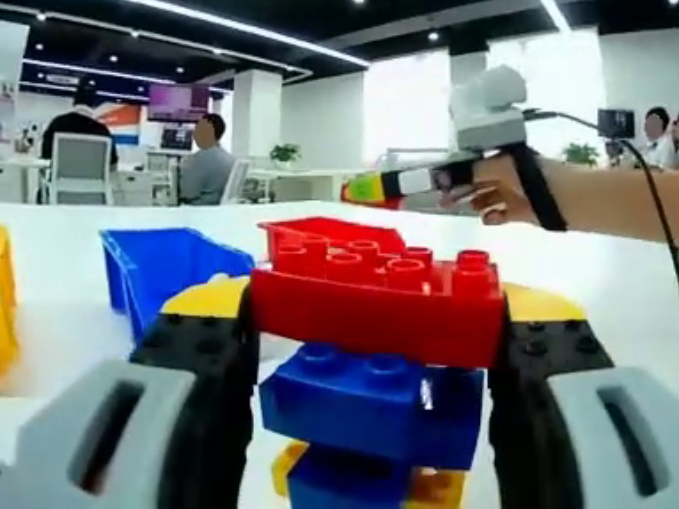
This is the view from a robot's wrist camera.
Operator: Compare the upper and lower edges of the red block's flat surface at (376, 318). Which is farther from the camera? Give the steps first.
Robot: Normal (right, down, forward): [-0.29, 0.22, -0.93]
Result: lower
